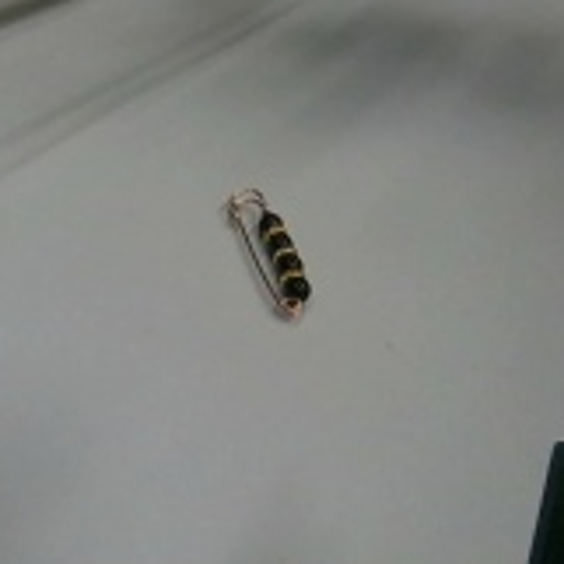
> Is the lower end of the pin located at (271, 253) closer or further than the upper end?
Closer.
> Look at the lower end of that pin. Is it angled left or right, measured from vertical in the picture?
Right.
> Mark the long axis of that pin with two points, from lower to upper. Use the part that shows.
(302, 313) and (240, 191)
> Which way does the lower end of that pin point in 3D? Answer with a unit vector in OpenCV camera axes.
(0.33, 0.64, -0.69)
